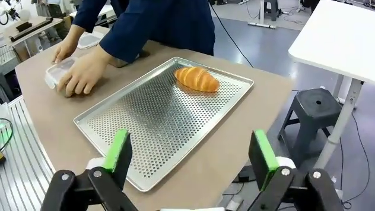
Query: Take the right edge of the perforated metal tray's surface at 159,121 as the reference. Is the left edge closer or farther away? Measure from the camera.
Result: Farther away
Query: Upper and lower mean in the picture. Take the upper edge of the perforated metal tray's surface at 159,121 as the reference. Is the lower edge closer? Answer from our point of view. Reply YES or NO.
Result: YES
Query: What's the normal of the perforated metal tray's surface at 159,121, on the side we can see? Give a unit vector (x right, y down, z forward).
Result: x=-0.11, y=-0.76, z=-0.64
